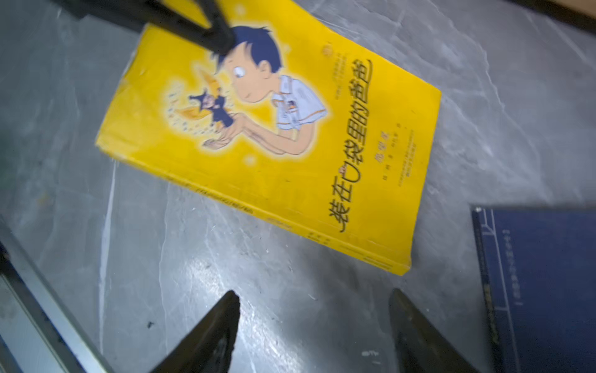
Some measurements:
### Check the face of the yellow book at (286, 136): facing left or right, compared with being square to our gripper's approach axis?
Right

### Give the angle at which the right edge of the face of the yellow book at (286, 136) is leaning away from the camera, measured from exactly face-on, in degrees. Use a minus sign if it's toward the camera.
6

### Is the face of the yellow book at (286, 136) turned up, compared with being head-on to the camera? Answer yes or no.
Yes

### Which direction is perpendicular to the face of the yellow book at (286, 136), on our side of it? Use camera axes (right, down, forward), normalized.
x=0.16, y=-0.13, z=-0.98

